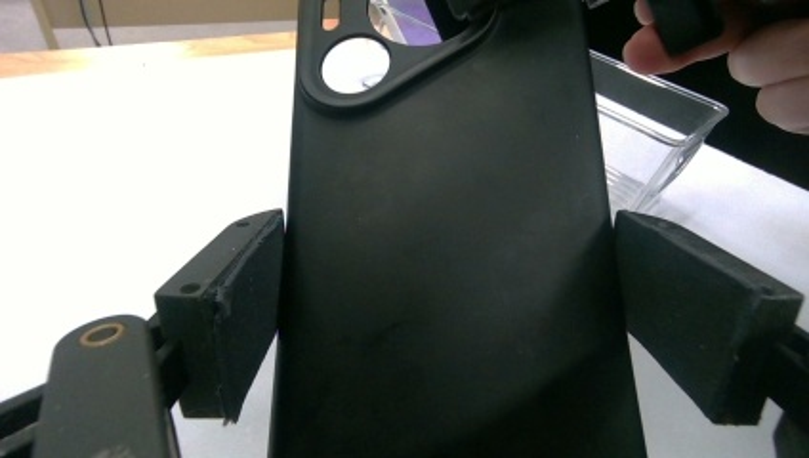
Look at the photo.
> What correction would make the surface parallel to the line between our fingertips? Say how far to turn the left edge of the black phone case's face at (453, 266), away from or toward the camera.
turn it toward the camera by 1°
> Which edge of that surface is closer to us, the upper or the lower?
the lower edge
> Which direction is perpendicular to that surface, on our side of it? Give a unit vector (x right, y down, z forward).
x=-0.02, y=-0.26, z=-0.96
